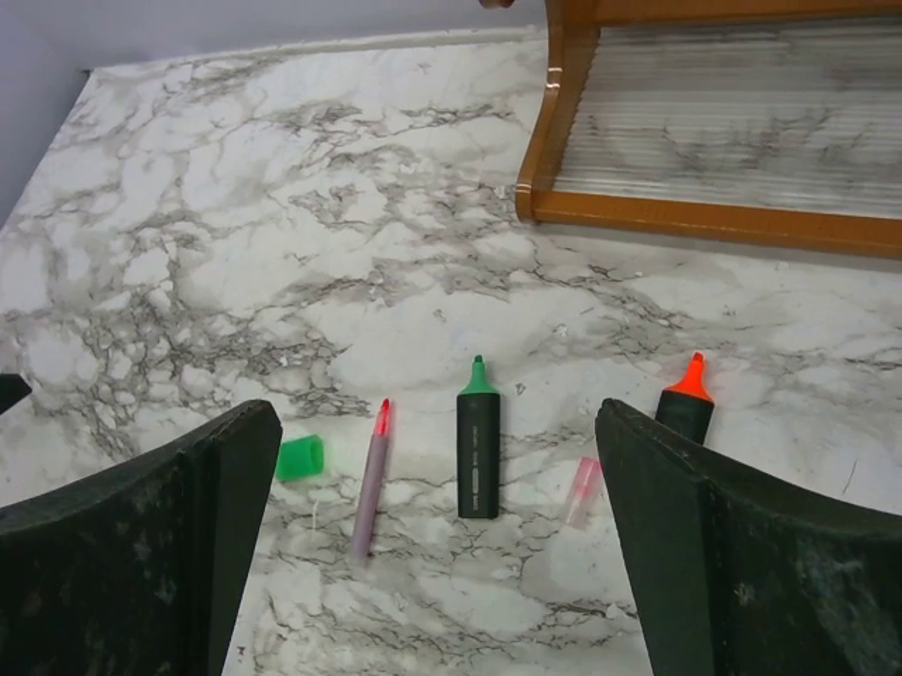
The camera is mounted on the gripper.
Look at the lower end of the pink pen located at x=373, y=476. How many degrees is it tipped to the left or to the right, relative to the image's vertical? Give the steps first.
Ends: lower x=357, y=558; upper x=387, y=399
Result: 11 degrees left
